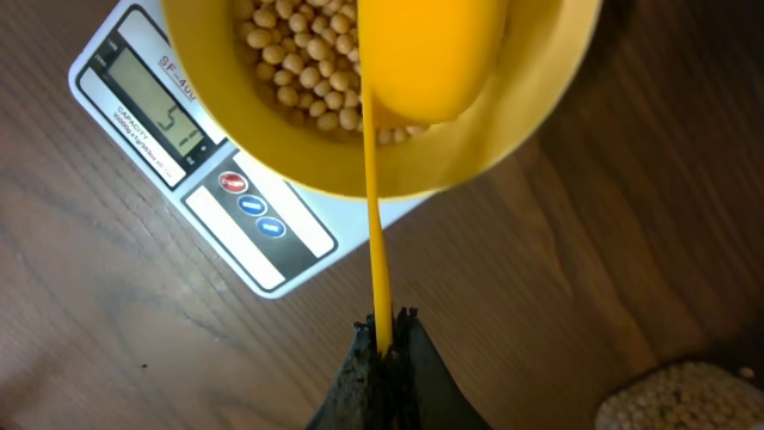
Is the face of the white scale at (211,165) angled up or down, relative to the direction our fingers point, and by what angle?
Up by 3 degrees
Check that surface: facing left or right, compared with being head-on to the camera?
Left
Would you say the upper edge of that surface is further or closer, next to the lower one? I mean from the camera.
Closer
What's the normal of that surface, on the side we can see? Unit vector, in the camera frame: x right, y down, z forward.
(-0.14, 0.37, -0.92)
